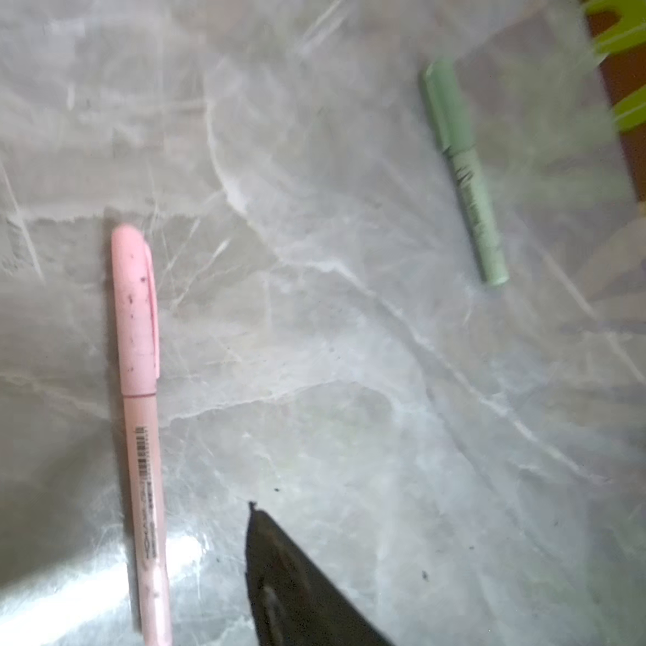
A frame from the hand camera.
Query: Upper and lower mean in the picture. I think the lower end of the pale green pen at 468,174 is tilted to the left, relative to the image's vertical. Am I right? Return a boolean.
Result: false
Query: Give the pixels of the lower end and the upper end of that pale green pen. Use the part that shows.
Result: 501,285 and 434,62
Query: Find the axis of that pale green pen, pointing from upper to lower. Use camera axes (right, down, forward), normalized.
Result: x=0.26, y=0.96, z=0.10
